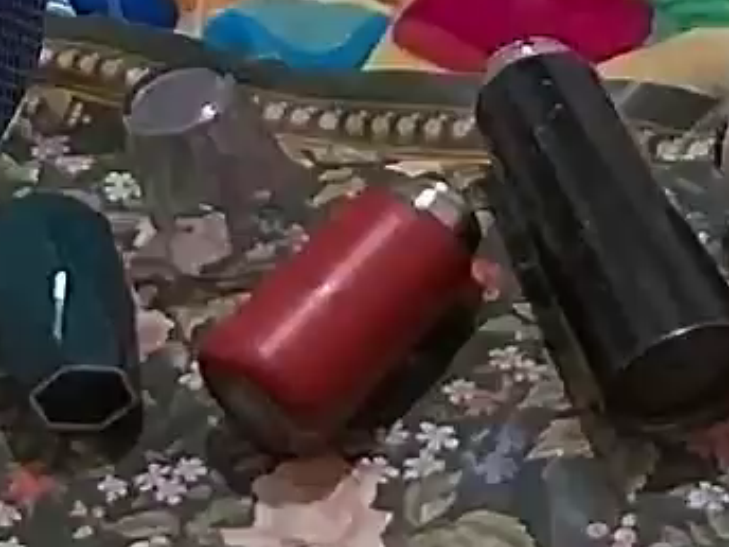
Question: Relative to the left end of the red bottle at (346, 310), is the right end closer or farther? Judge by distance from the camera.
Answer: Farther.

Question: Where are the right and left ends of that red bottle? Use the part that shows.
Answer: (459, 195) and (231, 420)

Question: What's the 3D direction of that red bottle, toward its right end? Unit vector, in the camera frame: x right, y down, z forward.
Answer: x=0.62, y=-0.64, z=0.45

